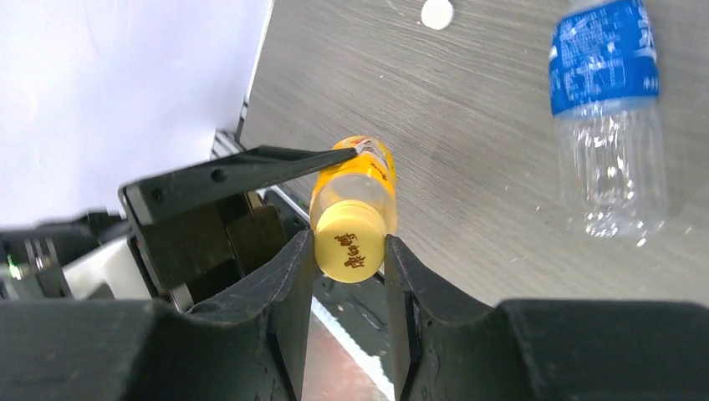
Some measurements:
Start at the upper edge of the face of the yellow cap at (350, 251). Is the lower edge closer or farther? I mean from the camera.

farther

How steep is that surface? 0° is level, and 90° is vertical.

42 degrees

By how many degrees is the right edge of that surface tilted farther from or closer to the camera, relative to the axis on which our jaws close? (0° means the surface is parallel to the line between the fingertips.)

closer to the camera by 2 degrees

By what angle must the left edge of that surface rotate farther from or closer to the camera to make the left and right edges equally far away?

turn it closer to the camera by 3 degrees

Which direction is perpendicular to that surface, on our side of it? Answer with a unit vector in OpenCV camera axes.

(-0.04, 0.31, -0.95)

